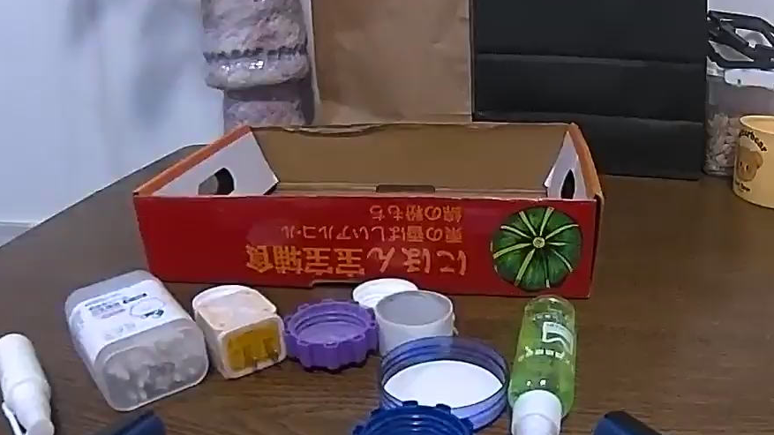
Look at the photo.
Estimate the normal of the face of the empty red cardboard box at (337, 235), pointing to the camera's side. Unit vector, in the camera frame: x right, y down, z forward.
[-0.19, 0.40, -0.90]
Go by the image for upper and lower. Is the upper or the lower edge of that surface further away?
lower
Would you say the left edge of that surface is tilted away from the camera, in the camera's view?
yes
